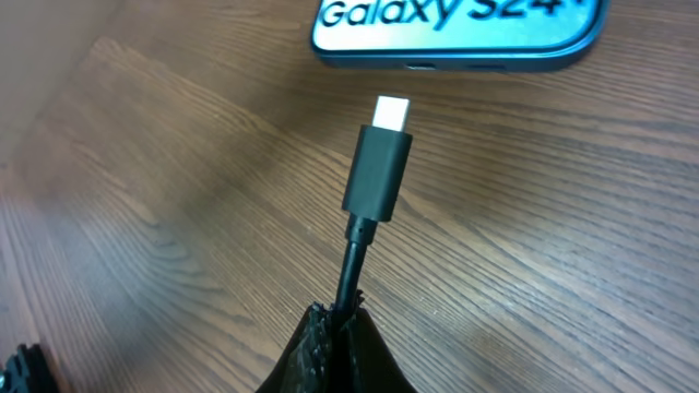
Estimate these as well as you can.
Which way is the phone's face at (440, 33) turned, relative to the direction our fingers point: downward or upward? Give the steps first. Normal (right, down, forward): x=-0.45, y=-0.19, z=-0.87
Fingers: x=0.00, y=-0.42, z=0.91
Result: Upward.
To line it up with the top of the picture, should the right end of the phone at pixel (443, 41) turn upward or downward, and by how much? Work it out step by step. Ends: right (598, 44); left (311, 38)
Result: Turn it 1° upward.
